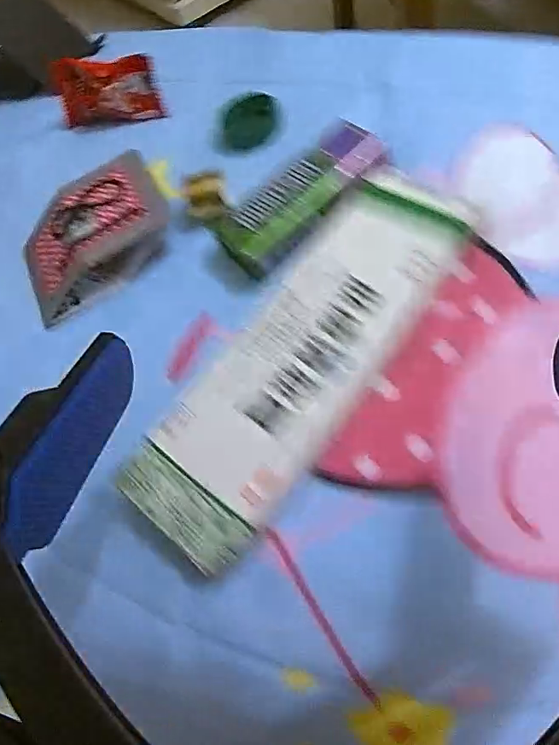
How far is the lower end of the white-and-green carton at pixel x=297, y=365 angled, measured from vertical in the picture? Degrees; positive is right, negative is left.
-38
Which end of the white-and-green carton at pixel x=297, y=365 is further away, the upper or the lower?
The upper end
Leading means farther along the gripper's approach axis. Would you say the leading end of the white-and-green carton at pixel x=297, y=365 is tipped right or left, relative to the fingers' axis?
Right
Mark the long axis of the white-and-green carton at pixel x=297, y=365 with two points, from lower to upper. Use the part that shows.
x=155, y=539 and x=432, y=182
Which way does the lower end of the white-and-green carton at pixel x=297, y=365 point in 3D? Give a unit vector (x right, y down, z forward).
(-0.60, 0.78, -0.18)
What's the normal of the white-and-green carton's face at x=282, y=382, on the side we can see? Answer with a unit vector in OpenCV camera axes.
(-0.23, -0.39, -0.89)
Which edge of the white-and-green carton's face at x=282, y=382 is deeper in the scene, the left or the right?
The left edge
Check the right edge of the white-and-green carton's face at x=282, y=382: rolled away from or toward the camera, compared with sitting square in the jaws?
Toward the camera
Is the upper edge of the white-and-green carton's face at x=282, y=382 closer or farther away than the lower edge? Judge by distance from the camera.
Farther away
